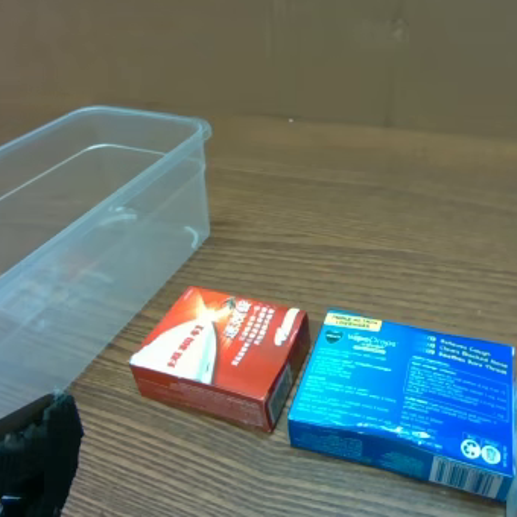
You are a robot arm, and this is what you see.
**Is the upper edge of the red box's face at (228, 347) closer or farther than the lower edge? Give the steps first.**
Normal (right, down, forward): (-0.08, -0.79, -0.61)
Result: farther

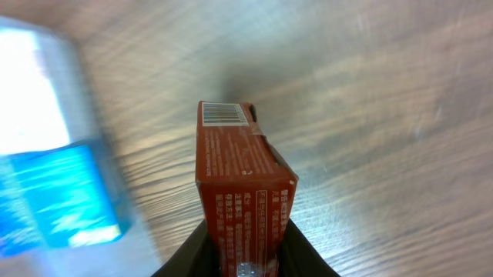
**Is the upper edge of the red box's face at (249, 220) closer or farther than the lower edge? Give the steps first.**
Normal (right, down, forward): (0.06, 0.39, -0.92)
Result: closer

